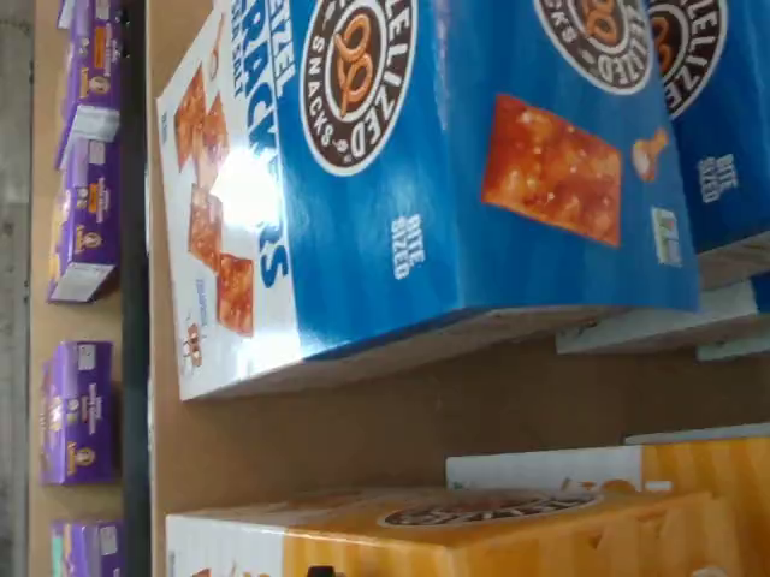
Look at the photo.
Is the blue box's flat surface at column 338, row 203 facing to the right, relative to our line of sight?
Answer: no
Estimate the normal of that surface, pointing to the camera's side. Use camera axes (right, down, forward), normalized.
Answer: (-0.85, -0.03, -0.53)
